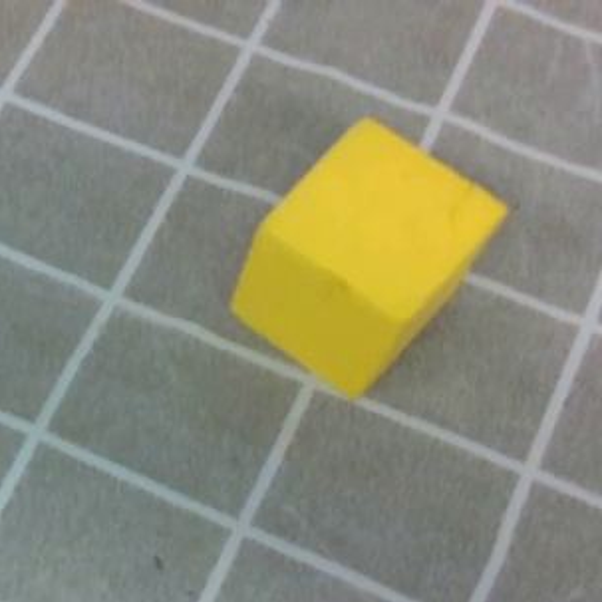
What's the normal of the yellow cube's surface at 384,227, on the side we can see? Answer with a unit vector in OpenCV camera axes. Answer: (0.20, -0.49, -0.85)
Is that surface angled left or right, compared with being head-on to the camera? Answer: Right
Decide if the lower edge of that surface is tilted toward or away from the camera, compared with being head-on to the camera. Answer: Toward
